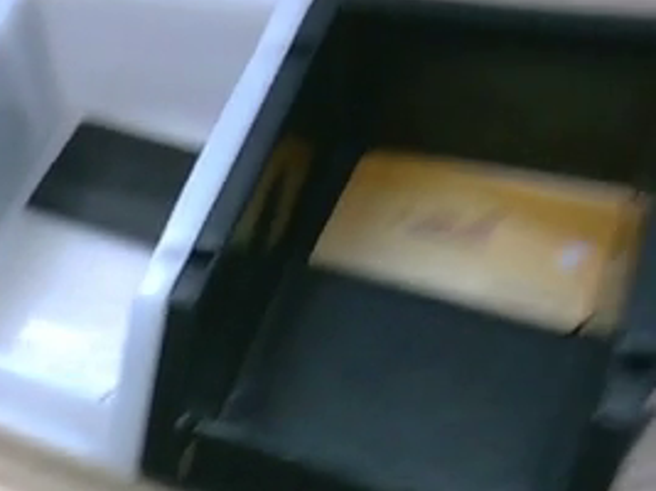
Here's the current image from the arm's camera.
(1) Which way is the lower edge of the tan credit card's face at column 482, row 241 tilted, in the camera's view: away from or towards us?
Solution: Towards.
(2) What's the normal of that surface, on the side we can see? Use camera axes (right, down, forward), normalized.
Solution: (0.01, -0.53, -0.85)
